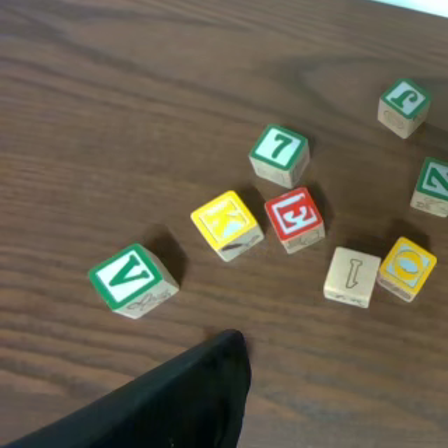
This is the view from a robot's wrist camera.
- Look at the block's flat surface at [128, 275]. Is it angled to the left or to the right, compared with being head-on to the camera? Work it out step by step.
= Normal (right, down, forward): x=-0.21, y=-0.34, z=-0.92
Result: To the left.
